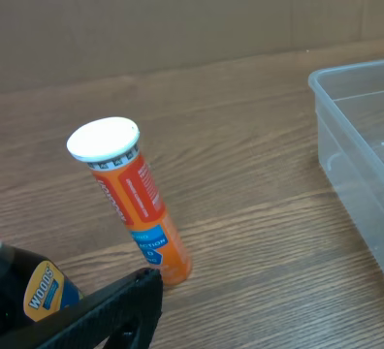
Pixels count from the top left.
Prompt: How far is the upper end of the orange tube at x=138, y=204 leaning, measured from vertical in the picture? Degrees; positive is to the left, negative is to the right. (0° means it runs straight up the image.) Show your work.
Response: Ends: upper x=93, y=121; lower x=181, y=281
Result: 29

